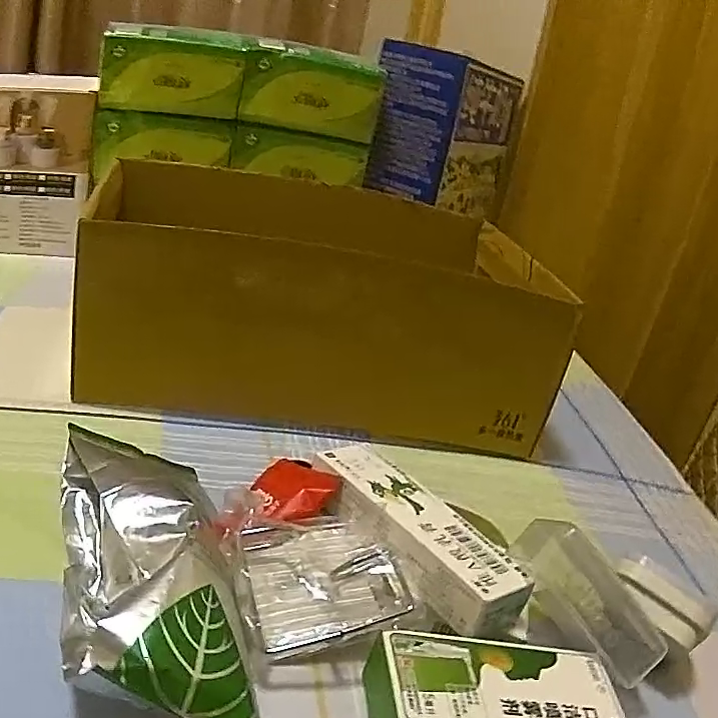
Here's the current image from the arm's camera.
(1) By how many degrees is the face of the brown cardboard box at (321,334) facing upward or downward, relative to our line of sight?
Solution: 25° down.
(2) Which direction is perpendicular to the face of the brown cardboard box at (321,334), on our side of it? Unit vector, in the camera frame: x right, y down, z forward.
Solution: [0.14, 0.45, -0.88]
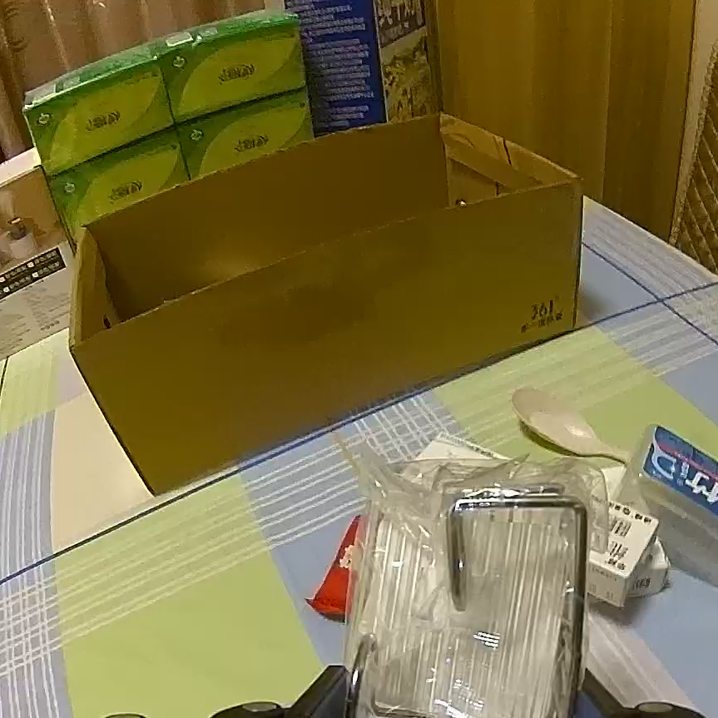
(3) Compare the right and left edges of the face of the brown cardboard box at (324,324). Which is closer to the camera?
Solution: Left.
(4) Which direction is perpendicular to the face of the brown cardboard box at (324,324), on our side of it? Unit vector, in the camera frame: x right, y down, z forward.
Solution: [0.36, 0.54, -0.77]
